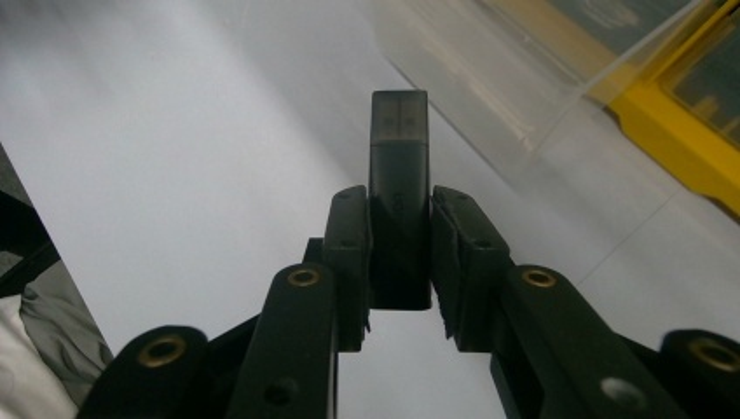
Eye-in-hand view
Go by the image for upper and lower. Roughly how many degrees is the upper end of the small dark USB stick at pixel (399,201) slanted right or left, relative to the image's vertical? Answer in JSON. {"direction": "left", "degrees": 1}
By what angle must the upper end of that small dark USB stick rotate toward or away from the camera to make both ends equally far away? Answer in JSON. {"turn": "away", "degrees": 1}
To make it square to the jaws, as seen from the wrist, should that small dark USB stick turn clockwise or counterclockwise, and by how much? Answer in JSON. {"turn": "clockwise", "degrees": 1}
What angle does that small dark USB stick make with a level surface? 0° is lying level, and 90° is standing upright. 20 degrees
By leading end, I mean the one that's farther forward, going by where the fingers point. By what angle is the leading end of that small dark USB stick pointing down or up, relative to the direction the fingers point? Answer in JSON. {"direction": "up", "degrees": 74}
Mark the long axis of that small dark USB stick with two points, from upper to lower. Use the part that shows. (398,91) and (400,309)
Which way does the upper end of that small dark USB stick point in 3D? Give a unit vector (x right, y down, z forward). x=-0.01, y=-1.00, z=-0.04
